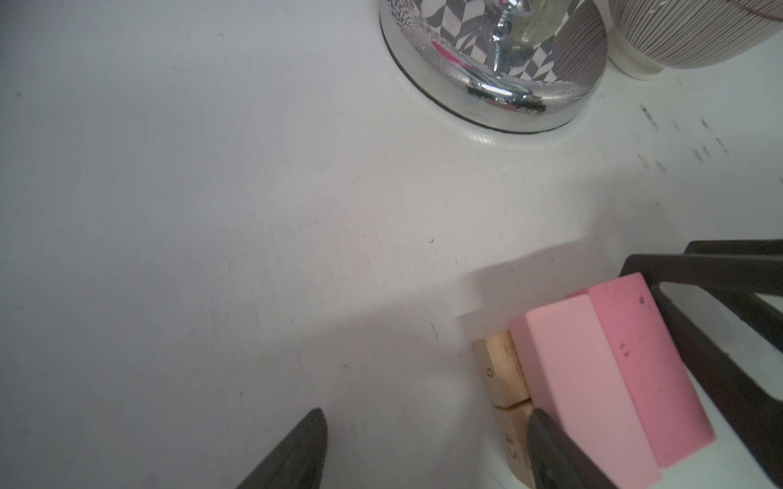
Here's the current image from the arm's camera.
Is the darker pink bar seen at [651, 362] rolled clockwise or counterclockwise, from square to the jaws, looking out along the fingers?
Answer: counterclockwise
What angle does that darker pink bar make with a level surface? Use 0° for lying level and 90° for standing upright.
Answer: 2°
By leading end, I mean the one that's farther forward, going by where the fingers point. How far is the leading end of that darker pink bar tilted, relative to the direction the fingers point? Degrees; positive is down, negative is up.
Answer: -48
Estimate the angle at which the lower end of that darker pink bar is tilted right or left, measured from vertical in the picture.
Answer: right by 23°
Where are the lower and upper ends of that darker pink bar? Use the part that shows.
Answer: [695, 467] and [614, 279]
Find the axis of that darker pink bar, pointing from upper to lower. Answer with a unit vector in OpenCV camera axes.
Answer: (0.24, 0.91, -0.35)
